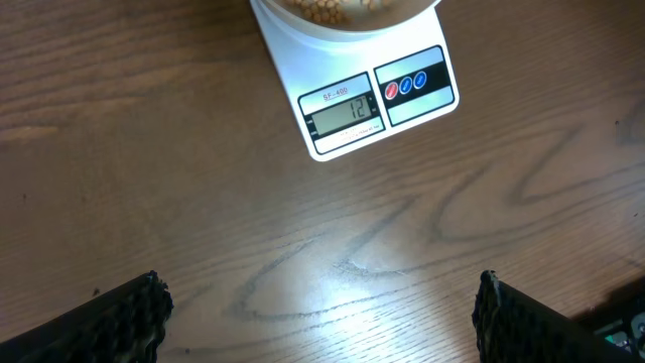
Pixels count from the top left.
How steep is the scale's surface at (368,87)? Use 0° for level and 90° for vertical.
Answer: 5°
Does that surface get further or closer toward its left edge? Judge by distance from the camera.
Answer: closer
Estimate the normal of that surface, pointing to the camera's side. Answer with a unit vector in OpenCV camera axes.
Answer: (0.13, 0.16, -0.98)
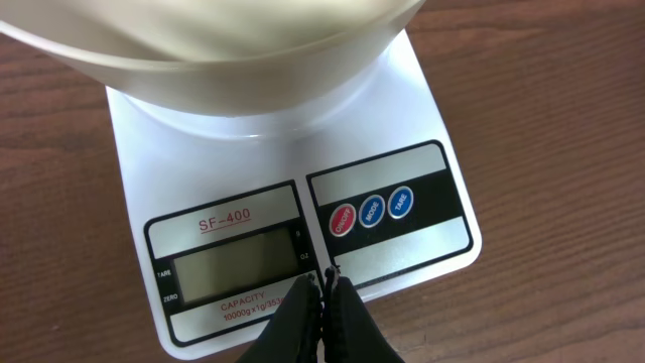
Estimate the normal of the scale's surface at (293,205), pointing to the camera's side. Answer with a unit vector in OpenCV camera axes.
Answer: (0.09, -0.15, -0.98)
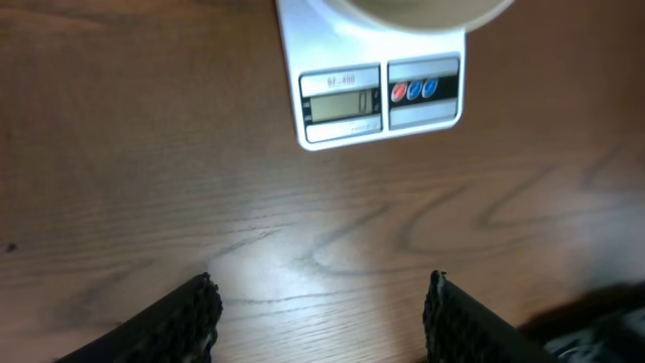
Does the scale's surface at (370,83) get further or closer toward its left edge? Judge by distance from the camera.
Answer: closer
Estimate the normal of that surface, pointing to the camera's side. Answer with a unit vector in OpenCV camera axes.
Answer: (0.24, 0.31, -0.92)
